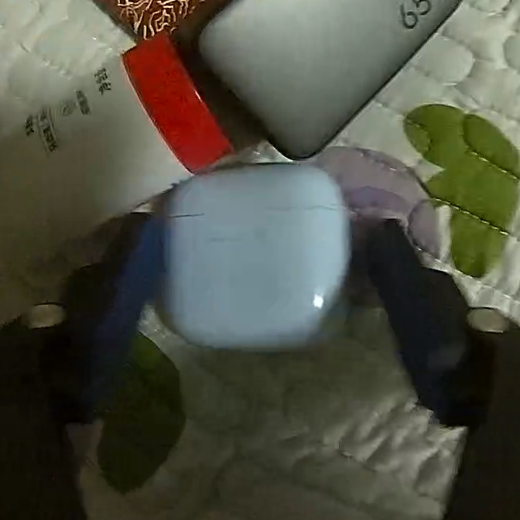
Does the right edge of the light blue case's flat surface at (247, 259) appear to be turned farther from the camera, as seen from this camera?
Nope.
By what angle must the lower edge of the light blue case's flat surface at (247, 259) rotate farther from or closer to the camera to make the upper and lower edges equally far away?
Turn it farther from the camera by 1 degree.
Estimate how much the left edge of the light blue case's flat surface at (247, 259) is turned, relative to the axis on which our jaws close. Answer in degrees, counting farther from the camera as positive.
7
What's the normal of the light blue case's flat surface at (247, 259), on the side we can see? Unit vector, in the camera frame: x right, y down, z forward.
x=-0.13, y=-0.02, z=-0.99
